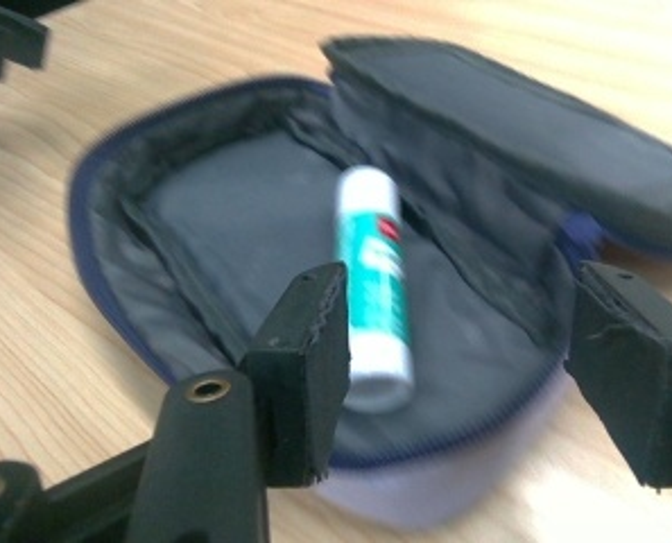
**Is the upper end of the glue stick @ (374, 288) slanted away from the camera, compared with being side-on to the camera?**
Yep

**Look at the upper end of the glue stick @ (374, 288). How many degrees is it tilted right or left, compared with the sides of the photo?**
7° left

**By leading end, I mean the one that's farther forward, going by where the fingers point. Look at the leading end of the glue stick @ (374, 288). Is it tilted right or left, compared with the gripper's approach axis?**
Left

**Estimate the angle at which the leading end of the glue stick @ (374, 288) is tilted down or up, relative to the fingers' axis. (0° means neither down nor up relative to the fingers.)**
33° up

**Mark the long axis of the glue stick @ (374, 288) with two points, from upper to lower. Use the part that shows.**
(360, 166) and (389, 411)

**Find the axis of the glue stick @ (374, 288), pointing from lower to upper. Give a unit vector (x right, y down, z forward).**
[-0.04, -0.77, 0.63]

